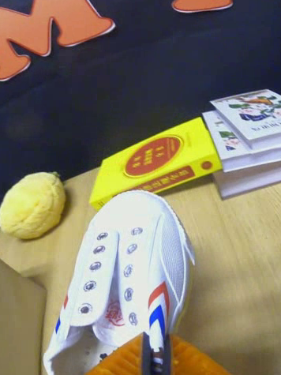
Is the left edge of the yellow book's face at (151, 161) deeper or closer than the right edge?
Deeper
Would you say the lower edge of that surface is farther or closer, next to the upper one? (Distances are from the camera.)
Closer
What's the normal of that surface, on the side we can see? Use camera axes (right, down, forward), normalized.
(-0.53, -0.67, -0.52)
